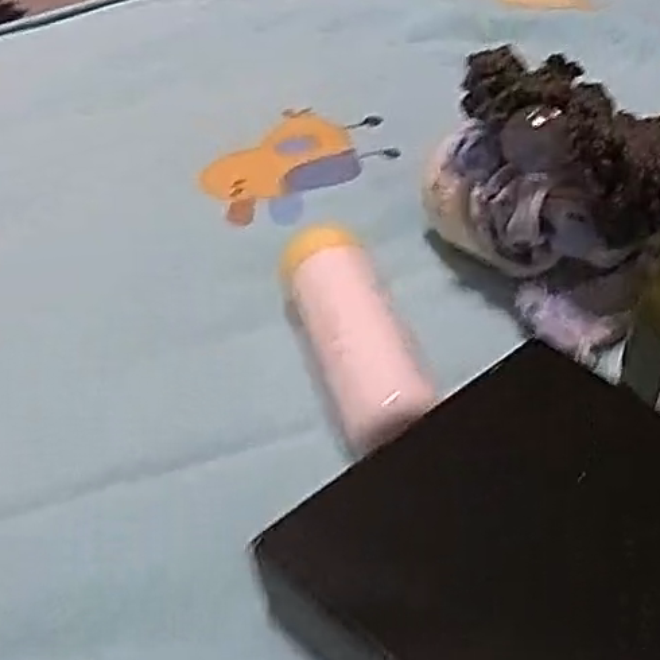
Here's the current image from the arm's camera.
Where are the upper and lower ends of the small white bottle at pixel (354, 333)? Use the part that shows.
(309, 228) and (401, 438)
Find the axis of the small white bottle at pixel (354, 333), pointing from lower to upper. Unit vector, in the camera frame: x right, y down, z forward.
(-0.25, -0.61, 0.75)
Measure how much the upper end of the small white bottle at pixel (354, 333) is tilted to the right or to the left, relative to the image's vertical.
To the left by 24 degrees.
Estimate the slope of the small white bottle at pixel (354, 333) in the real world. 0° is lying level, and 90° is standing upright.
1 degree.
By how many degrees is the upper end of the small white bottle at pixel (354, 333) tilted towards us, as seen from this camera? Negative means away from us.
-49
